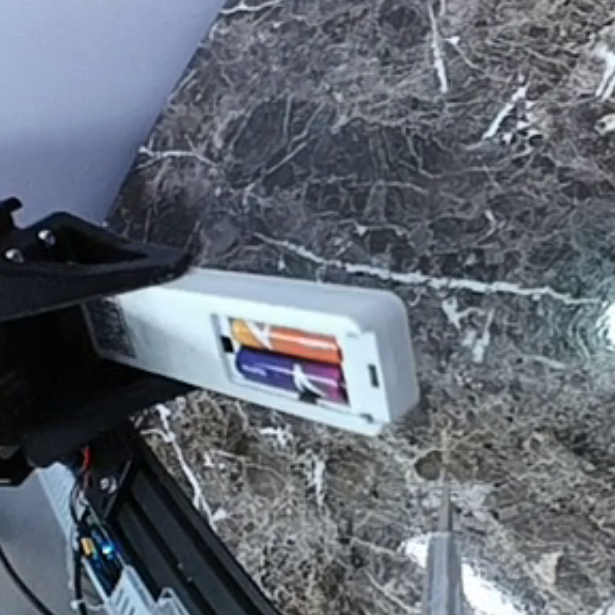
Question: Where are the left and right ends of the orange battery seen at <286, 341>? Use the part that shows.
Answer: <230, 330> and <342, 352>

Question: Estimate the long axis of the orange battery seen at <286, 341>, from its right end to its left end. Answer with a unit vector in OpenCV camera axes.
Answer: [-0.74, -0.12, 0.66]

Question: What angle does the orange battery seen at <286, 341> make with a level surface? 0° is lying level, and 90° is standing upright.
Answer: 7 degrees

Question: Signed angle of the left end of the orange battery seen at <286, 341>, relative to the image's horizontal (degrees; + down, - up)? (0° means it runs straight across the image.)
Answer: -11

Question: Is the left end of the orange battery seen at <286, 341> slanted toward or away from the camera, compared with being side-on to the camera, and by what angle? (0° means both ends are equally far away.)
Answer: 43 degrees away

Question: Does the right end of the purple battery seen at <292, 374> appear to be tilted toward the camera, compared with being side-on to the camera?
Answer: yes

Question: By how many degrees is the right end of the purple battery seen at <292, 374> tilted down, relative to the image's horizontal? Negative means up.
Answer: 14

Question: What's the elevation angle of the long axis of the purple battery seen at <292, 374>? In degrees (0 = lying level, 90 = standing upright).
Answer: 7 degrees

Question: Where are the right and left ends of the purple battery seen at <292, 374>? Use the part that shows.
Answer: <350, 388> and <234, 360>

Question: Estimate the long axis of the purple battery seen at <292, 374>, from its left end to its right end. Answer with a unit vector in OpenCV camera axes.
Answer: [0.74, 0.12, -0.66]

